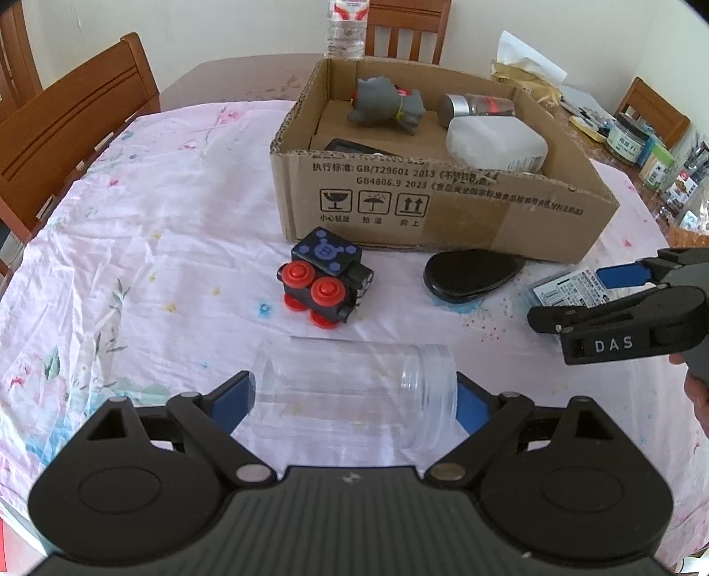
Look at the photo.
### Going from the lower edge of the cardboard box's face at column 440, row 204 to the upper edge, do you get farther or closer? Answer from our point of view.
closer

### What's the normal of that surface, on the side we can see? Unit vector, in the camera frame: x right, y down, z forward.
[-0.03, 0.81, -0.59]

